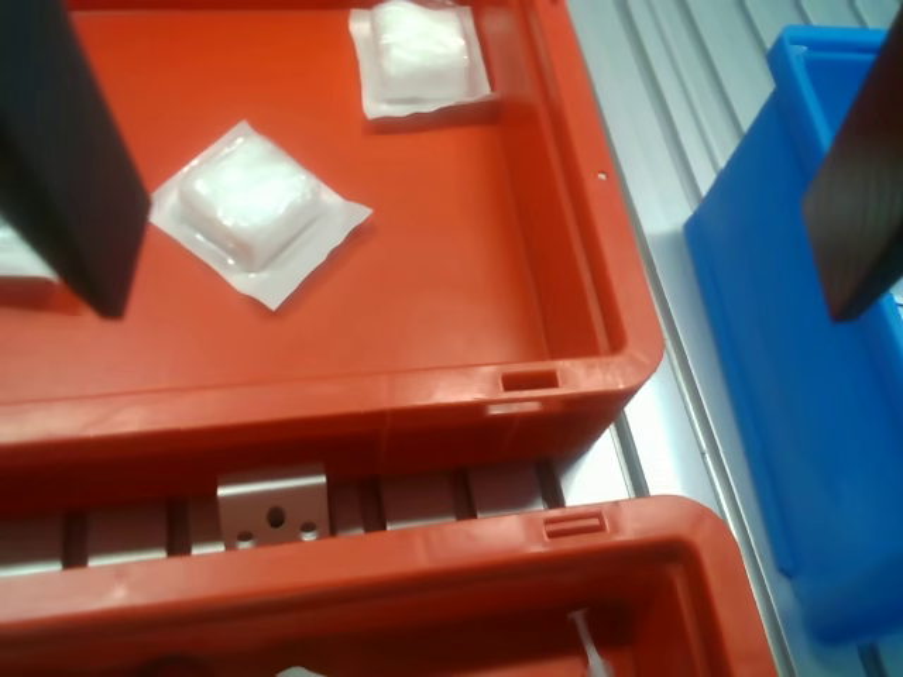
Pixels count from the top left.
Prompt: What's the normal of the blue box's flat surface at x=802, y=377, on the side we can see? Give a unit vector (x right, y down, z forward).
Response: x=-0.99, y=0.07, z=-0.15

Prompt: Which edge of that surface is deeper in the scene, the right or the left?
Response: left

